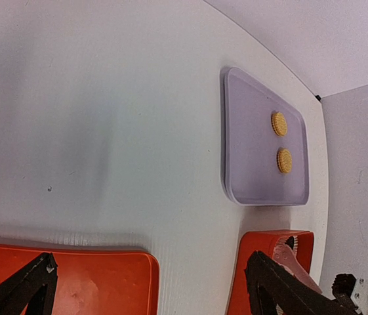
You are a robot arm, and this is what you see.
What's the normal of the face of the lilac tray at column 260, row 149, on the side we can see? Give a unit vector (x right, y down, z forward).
[0.61, -0.12, -0.78]
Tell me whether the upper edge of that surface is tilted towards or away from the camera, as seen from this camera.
away from the camera
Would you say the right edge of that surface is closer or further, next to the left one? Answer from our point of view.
further
